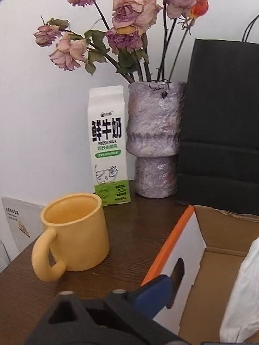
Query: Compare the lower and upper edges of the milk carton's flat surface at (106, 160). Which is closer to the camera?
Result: the upper edge
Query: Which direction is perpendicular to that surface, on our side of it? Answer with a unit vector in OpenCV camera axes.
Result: [0.13, 0.28, -0.95]
